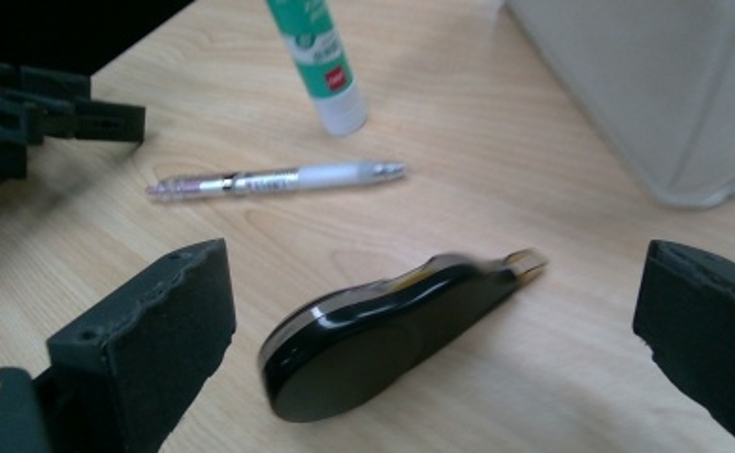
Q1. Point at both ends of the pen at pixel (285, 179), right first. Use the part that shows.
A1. (404, 170) and (147, 190)

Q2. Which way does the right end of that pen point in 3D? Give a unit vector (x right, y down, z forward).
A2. x=0.95, y=-0.04, z=-0.32

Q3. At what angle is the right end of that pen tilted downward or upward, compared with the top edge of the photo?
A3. 4° upward.

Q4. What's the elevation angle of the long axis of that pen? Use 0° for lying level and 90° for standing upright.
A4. 0°.

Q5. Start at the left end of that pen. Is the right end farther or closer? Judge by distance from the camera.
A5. Closer.

